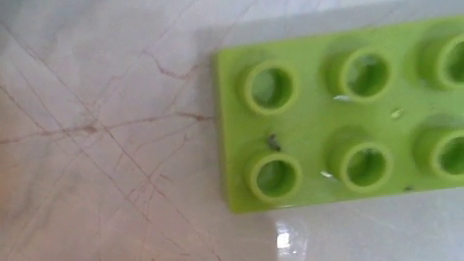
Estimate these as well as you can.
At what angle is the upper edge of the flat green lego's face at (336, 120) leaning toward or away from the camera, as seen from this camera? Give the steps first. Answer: Normal (right, down, forward): x=0.18, y=0.08, z=-0.98
Result: toward the camera by 4°
